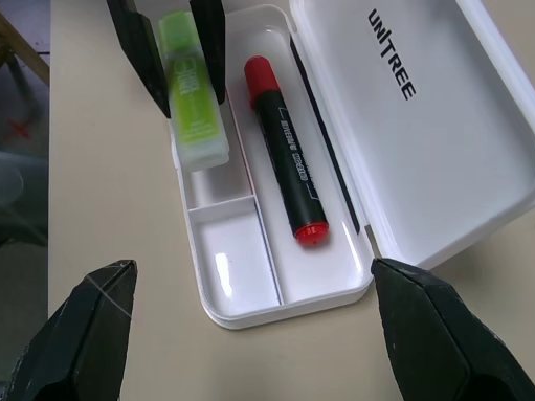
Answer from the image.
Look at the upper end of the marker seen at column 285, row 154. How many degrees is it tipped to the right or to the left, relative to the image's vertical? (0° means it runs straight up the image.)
18° left
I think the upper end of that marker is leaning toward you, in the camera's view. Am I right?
no
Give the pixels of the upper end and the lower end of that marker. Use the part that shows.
column 253, row 57 and column 315, row 245
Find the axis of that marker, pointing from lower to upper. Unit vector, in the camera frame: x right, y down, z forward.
(-0.25, -0.84, 0.49)
